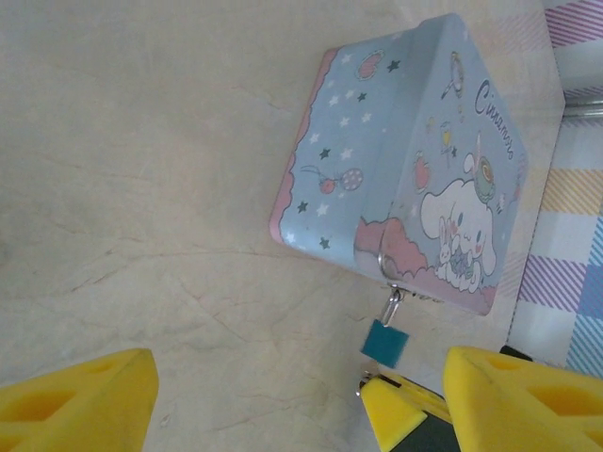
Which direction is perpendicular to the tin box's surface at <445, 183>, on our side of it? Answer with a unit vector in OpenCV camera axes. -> [0.69, 0.14, -0.71]
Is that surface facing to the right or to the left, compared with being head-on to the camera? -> Right.
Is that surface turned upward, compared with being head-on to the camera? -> No.
